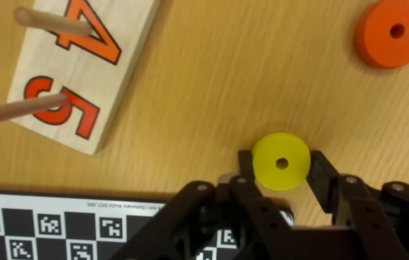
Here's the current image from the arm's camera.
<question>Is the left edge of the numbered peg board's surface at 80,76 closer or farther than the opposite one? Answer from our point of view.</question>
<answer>farther</answer>
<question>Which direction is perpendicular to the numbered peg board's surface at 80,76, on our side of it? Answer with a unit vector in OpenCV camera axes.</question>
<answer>x=-0.09, y=0.27, z=-0.96</answer>
